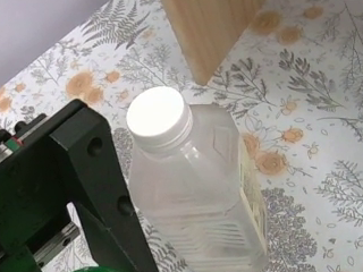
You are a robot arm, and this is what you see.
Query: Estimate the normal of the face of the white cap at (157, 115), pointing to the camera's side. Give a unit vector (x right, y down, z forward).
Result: x=-0.29, y=-0.54, z=-0.79
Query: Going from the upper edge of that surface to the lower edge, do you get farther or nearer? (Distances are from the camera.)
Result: nearer
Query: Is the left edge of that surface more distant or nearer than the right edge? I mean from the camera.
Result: more distant
